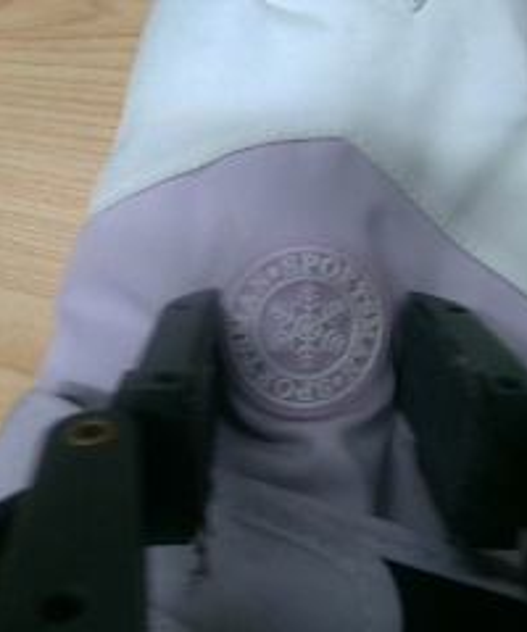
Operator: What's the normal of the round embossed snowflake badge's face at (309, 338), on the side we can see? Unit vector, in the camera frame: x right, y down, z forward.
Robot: [-0.02, 0.10, -0.99]
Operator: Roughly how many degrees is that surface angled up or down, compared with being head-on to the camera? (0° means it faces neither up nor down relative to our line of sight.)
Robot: down by 8°
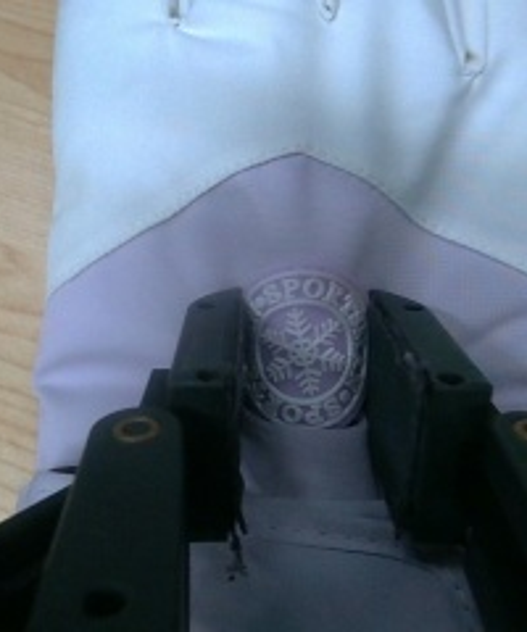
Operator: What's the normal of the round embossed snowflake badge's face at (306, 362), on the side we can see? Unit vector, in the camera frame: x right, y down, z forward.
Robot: [0.05, -0.21, -0.98]
